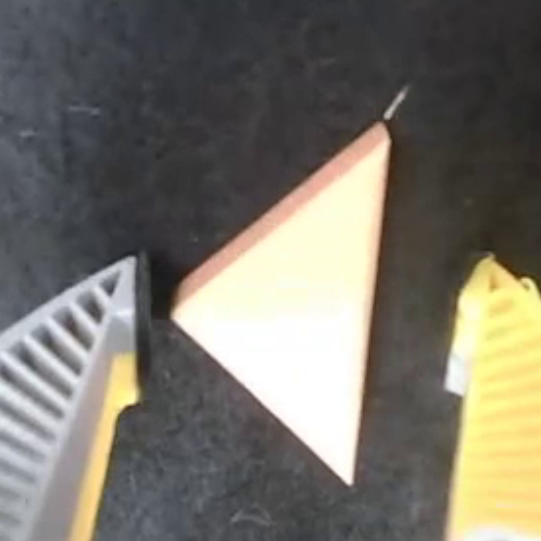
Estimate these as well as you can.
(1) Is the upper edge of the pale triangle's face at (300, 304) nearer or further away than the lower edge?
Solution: nearer
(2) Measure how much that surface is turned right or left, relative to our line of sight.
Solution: right by 7 degrees
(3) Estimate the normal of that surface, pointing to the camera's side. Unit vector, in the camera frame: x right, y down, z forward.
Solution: (0.08, 0.48, -0.87)
